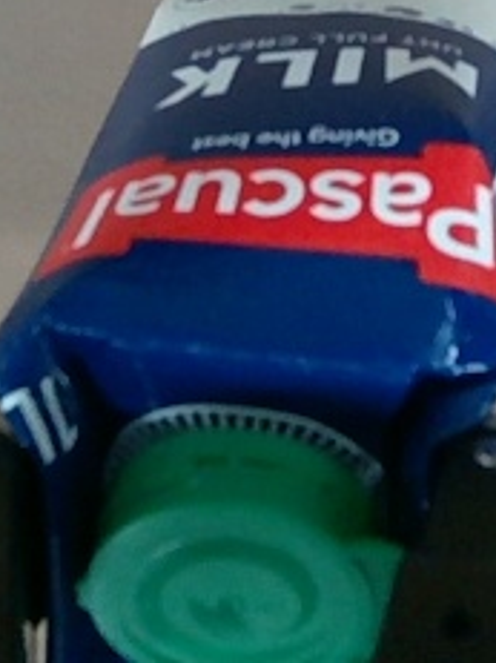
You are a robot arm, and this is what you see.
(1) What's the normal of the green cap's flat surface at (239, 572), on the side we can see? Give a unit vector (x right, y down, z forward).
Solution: x=-0.14, y=0.62, z=-0.78
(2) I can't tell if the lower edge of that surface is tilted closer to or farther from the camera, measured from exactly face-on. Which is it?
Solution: farther
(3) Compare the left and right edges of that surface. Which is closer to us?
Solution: right
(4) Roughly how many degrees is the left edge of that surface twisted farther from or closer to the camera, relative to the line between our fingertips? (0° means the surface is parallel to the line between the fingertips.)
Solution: 4° farther
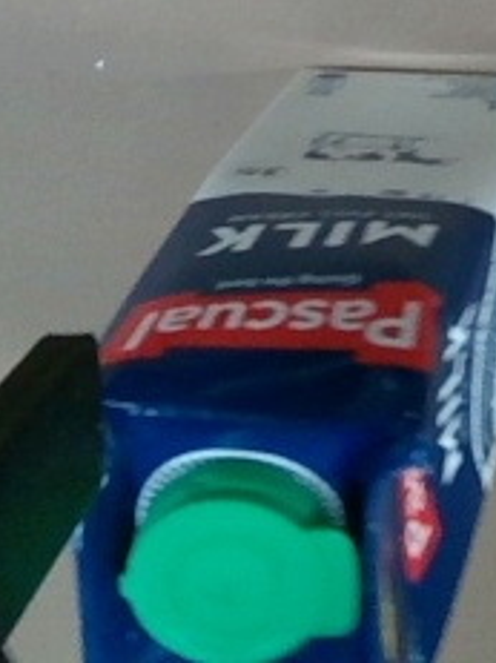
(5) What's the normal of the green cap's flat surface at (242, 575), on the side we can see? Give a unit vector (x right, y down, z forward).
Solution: x=-0.19, y=0.46, z=-0.86
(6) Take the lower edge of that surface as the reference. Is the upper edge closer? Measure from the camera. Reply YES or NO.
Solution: YES
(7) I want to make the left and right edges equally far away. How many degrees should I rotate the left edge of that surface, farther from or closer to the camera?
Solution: turn it 13° closer to the camera
